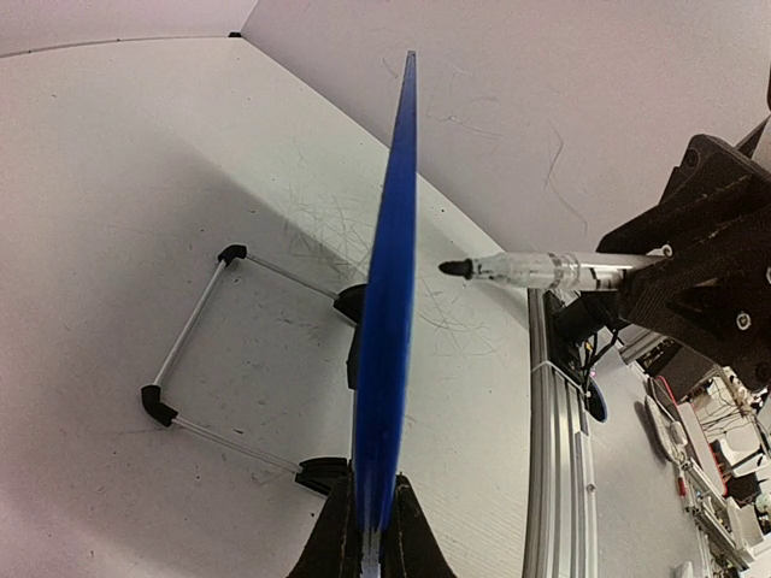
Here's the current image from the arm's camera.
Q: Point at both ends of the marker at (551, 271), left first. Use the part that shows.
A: (439, 272) and (663, 270)
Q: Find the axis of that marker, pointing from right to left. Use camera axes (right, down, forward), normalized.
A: (-0.97, 0.02, -0.23)
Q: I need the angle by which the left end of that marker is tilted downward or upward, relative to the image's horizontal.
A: 0°.
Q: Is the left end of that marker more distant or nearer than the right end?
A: Nearer.
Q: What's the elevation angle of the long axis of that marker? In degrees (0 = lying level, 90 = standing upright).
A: 27°.
